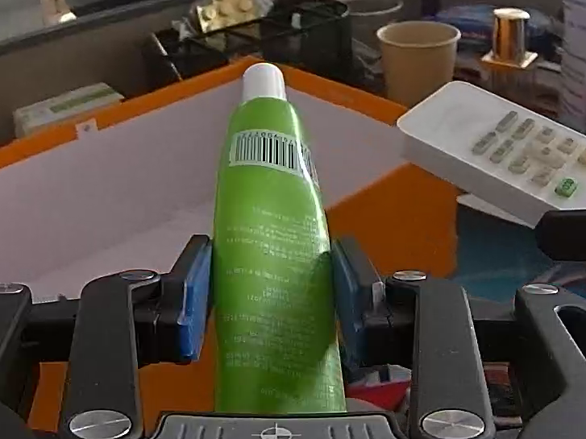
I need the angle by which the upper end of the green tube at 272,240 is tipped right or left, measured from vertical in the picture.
left by 4 deg

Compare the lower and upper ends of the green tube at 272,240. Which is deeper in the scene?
upper

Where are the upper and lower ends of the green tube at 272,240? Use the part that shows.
262,63 and 284,416

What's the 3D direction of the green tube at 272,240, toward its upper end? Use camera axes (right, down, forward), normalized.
[-0.07, -0.75, 0.65]

